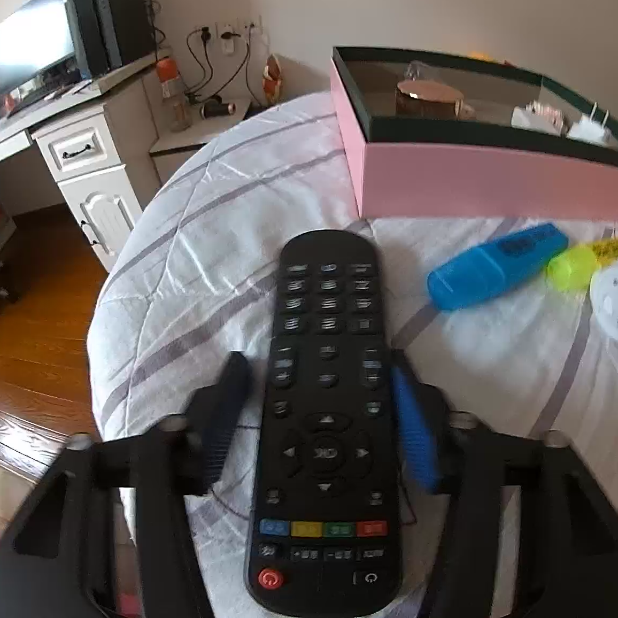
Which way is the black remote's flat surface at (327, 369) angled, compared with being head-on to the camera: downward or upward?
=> Upward
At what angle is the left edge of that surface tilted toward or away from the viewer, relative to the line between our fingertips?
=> Away from the viewer by 4°
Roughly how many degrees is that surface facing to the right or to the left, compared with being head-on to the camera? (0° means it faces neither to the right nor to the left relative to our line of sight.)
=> To the left by 1°
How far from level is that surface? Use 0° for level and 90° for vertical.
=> 1°
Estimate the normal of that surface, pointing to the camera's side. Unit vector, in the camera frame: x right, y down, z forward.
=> [-0.06, -0.59, -0.80]
